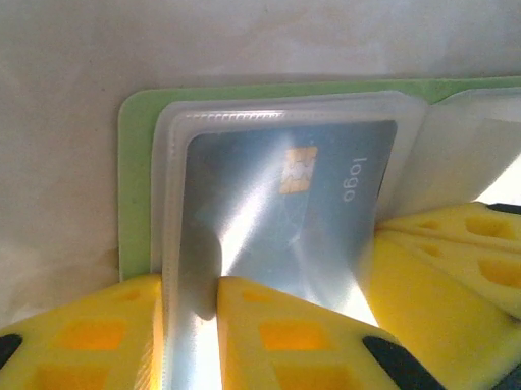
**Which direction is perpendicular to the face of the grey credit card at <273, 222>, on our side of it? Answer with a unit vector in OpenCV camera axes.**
(0.48, 0.44, -0.76)

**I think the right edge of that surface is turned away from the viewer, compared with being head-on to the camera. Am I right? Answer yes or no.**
Yes

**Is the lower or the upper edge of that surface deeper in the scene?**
Lower

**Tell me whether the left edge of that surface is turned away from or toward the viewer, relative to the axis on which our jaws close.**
Toward

